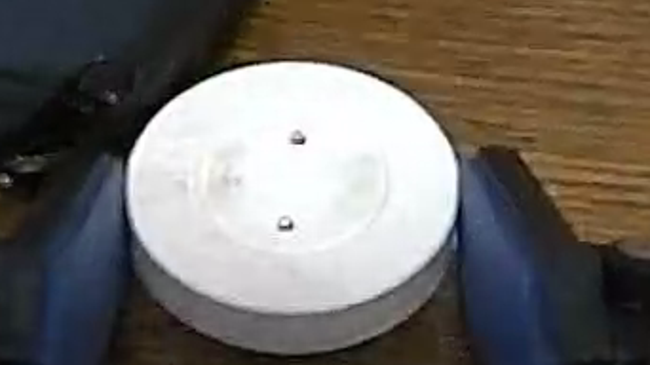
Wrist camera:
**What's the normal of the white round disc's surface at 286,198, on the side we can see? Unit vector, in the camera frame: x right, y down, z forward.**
[-0.03, -0.60, -0.80]

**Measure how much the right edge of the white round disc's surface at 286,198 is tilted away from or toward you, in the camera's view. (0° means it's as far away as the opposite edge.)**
Toward by 4 degrees

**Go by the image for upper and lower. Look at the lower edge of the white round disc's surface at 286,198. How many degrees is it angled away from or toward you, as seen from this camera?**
Toward by 36 degrees

